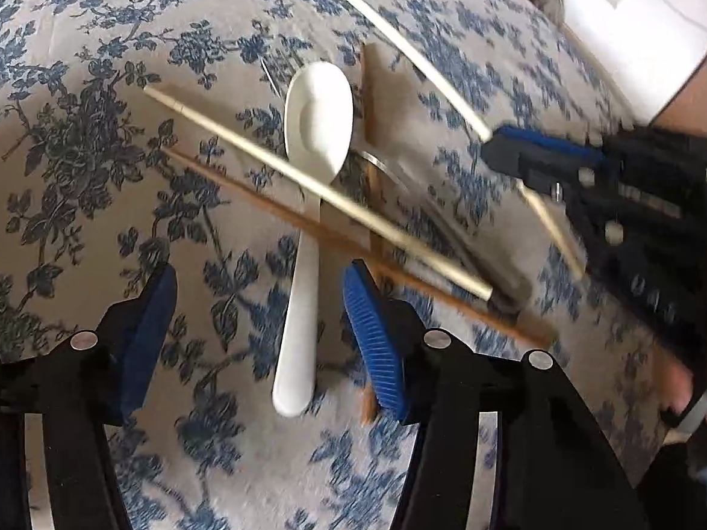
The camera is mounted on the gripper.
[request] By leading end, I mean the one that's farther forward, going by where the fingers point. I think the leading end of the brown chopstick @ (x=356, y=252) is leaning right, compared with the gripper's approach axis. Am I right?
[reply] nope
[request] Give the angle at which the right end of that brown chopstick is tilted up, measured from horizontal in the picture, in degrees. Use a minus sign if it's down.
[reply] -28
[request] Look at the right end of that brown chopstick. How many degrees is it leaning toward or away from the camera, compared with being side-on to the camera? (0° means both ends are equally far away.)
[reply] away by 10 degrees
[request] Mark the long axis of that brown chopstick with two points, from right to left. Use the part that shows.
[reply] (x=547, y=348) and (x=165, y=148)
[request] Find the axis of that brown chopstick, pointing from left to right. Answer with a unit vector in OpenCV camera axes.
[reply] x=0.88, y=0.47, z=0.12
